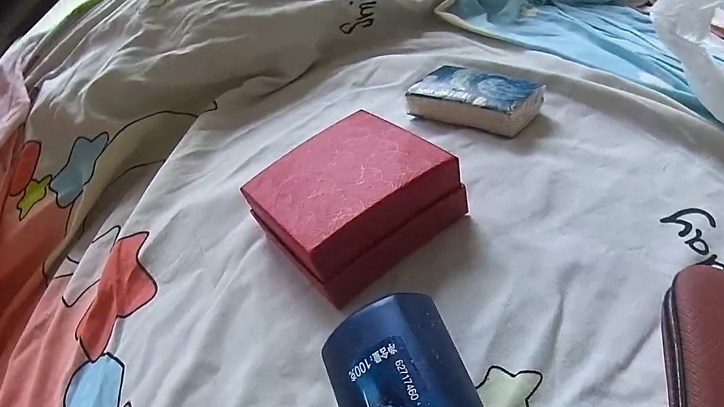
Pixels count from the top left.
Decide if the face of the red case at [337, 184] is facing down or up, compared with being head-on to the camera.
up
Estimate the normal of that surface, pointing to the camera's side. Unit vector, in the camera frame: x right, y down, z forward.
x=-0.26, y=-0.70, z=-0.66
